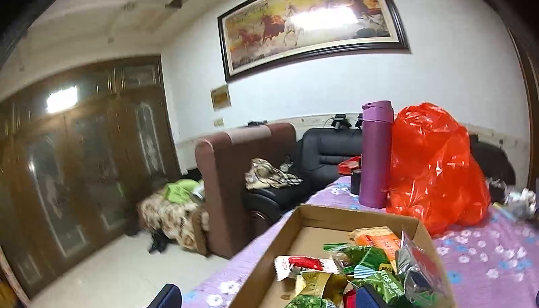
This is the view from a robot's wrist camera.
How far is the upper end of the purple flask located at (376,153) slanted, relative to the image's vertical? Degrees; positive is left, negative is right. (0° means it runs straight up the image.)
-2
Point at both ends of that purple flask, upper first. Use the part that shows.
(376,99) and (371,207)
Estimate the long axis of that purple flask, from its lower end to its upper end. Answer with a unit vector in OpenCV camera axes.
[-0.01, -1.00, -0.02]
